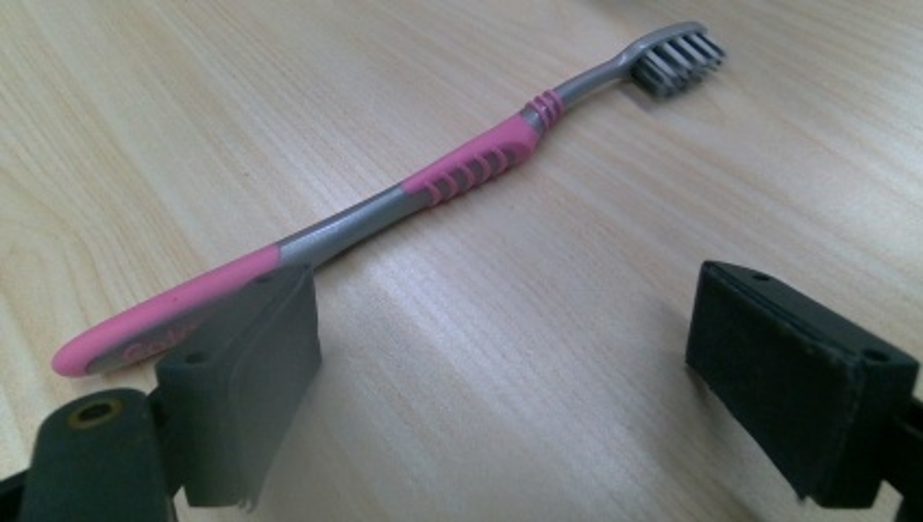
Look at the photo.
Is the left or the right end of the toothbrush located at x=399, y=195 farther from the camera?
The right end
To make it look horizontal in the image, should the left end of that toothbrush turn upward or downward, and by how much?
Turn it upward by 29°
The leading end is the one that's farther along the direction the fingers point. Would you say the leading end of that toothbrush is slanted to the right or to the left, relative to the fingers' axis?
To the right
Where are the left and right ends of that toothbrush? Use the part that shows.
x=62, y=379 and x=713, y=25
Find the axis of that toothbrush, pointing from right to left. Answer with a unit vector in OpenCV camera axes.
x=-0.82, y=0.50, z=-0.26
